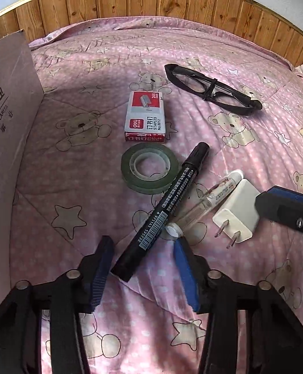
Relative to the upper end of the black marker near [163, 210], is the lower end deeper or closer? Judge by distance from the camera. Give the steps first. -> Ends: lower [117, 276]; upper [205, 143]
Axis, upper to lower (right, down, forward): x=-0.54, y=0.73, z=-0.42
Result: closer
